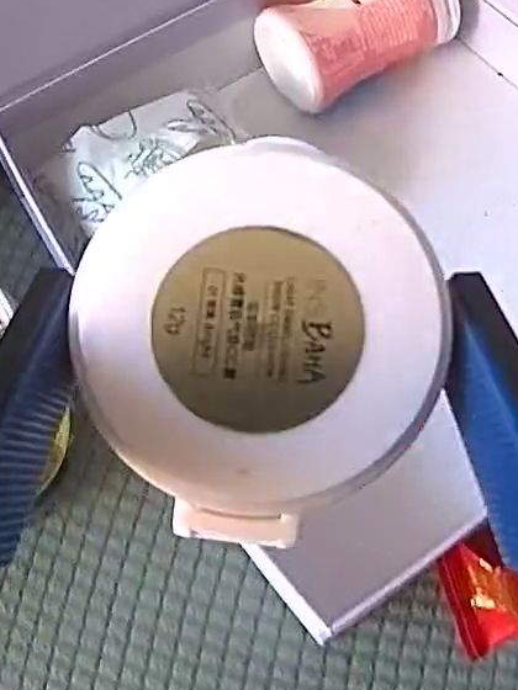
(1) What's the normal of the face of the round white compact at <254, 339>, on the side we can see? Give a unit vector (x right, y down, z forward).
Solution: x=-0.06, y=0.02, z=-1.00
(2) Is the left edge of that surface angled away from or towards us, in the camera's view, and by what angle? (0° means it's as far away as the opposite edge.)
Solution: 4 degrees away
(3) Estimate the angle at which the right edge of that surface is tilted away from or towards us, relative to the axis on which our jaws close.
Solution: 4 degrees towards
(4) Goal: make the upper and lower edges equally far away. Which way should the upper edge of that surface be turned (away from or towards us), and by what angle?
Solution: 0 degrees
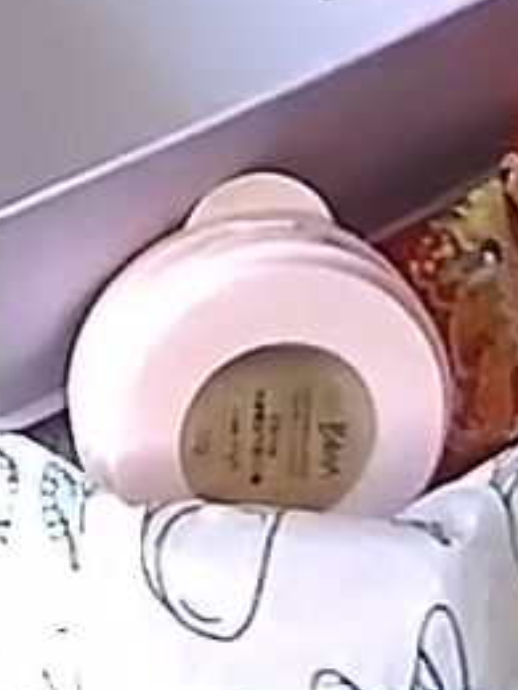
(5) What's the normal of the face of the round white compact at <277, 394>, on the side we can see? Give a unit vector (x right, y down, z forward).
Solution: x=0.18, y=0.26, z=-0.95
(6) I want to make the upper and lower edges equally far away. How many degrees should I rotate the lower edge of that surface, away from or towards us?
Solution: turn it 17 degrees towards us
